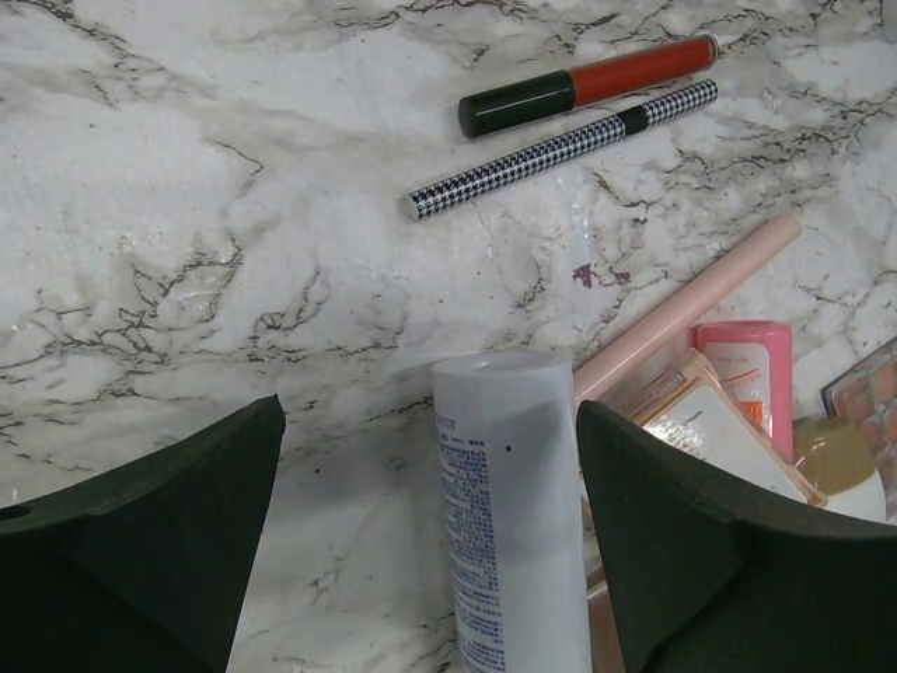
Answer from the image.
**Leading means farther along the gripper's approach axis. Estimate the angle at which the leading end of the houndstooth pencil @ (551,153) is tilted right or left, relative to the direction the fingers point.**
61 degrees right

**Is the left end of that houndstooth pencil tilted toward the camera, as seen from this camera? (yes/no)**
Yes

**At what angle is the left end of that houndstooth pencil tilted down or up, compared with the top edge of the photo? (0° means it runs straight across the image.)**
22 degrees down

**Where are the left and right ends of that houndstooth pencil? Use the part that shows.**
(408,210) and (716,87)

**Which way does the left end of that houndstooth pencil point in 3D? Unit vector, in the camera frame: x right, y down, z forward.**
x=-0.87, y=0.42, z=-0.25

